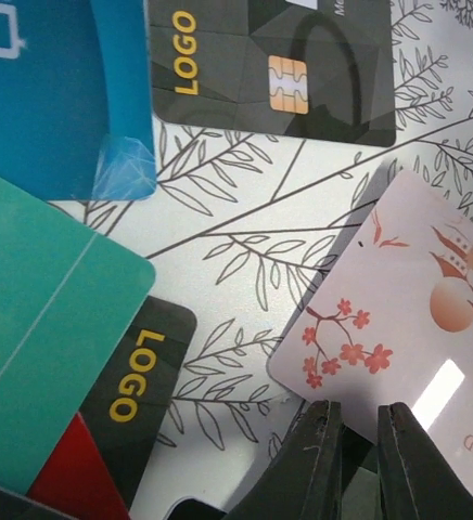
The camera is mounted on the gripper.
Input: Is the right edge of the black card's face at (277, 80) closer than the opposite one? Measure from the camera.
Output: No.
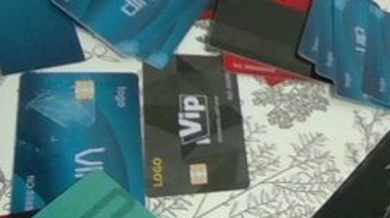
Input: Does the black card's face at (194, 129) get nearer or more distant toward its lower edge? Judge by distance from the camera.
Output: Nearer.
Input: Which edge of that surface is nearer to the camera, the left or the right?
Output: Left.
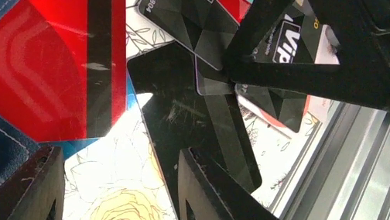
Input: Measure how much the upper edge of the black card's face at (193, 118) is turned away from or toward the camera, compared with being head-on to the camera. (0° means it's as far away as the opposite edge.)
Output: 5 degrees toward.
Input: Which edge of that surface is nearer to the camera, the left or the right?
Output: Left.
